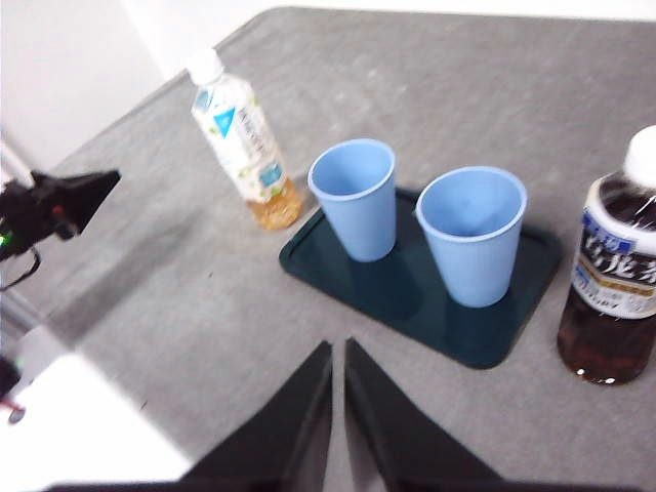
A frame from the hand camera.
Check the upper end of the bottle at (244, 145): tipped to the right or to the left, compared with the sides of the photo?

left

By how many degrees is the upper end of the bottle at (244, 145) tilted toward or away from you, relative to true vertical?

away by 7 degrees

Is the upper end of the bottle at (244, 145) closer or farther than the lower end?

closer

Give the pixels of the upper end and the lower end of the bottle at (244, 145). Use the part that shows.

(198, 52) and (285, 227)

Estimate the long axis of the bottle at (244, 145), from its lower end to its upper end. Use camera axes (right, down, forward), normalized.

x=-0.31, y=-0.71, z=-0.63

